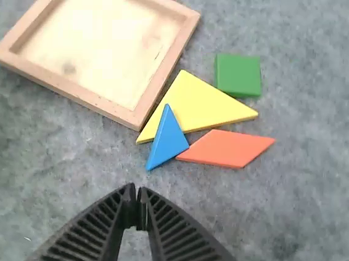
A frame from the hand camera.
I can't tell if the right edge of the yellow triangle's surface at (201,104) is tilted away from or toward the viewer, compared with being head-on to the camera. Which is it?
Away
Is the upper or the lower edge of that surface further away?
Upper
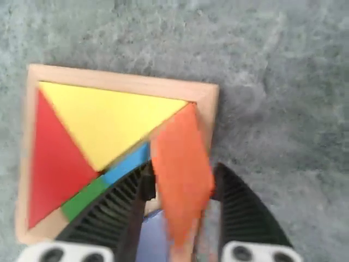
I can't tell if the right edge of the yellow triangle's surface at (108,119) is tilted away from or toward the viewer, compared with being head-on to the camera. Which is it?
Toward
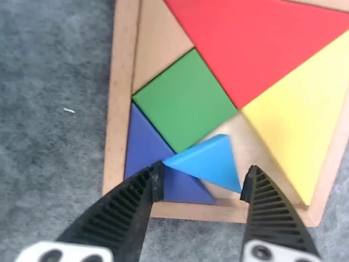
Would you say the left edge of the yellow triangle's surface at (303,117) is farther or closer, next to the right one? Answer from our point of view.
Closer
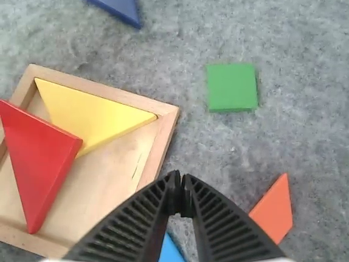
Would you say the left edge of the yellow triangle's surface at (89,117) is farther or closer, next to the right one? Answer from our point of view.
Farther
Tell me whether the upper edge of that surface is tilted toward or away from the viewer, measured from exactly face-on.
Away
